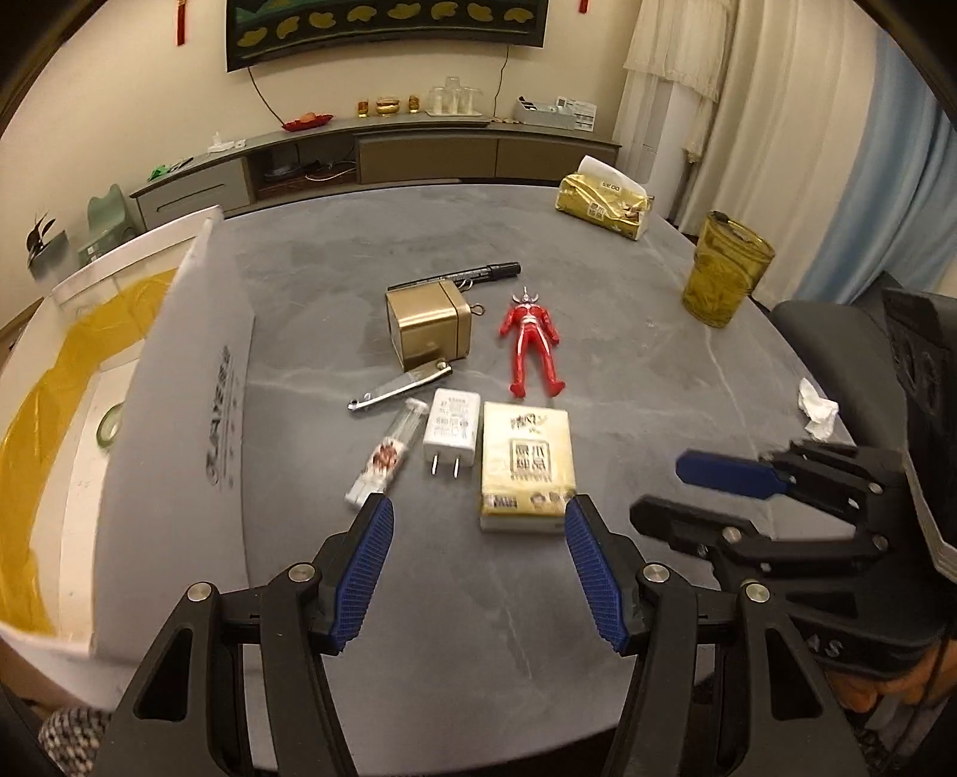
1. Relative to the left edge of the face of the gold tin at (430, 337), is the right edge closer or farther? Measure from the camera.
Farther.
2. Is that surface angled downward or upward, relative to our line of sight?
Down.
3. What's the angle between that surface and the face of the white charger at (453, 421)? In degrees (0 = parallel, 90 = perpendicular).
89 degrees.
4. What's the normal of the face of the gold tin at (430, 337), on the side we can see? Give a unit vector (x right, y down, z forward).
[0.35, 0.71, -0.61]
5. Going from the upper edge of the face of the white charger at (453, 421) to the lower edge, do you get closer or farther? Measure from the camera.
Closer.
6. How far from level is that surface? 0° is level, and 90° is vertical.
1 degree.
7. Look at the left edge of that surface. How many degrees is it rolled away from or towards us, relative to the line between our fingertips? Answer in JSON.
{"direction": "towards", "degrees": 3}
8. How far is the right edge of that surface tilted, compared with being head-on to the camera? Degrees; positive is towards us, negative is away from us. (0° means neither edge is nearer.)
-1
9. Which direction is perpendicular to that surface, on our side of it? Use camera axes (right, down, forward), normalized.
[0.07, -0.66, -0.75]
